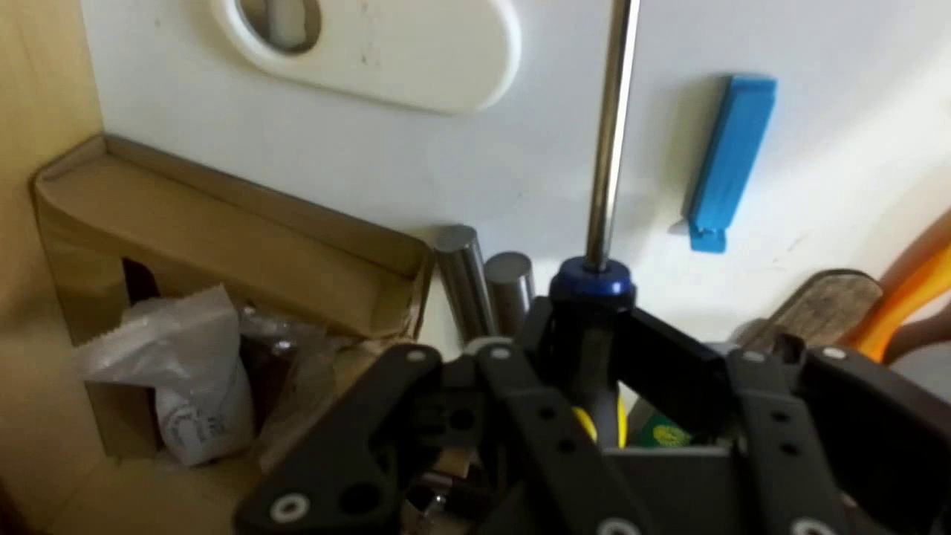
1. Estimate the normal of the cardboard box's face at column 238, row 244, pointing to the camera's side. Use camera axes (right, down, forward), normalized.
x=0.37, y=-0.70, z=-0.61
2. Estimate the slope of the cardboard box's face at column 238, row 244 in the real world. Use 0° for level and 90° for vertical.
87°
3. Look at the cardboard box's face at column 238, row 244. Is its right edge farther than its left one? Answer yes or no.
yes
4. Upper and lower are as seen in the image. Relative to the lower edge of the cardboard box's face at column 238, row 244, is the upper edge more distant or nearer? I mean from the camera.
more distant
